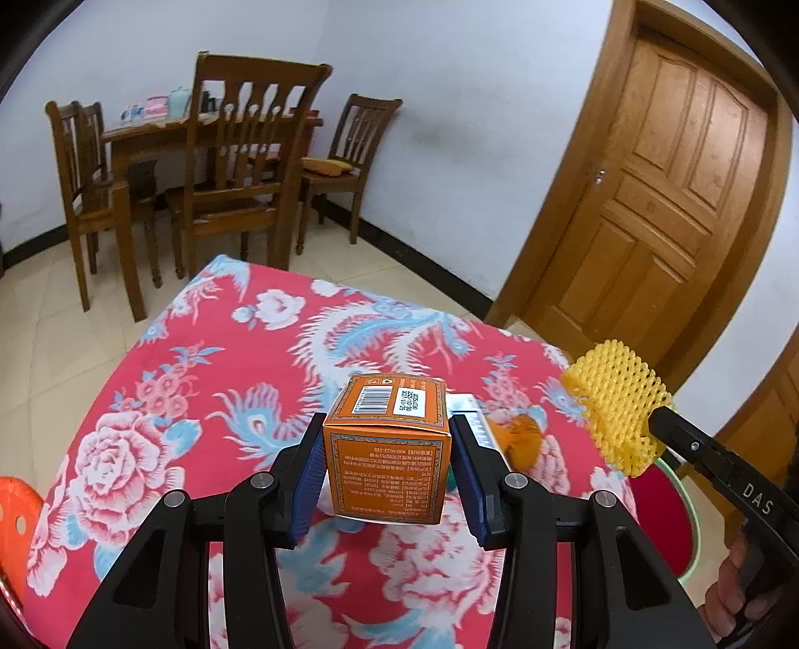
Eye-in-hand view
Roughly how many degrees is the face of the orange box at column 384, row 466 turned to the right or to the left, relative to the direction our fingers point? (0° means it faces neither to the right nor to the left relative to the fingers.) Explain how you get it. Normal (right, down, forward): x=-0.08, y=0.16, z=-0.98
Fingers: x=-0.03, y=-0.21, z=0.98
Result: 6° left
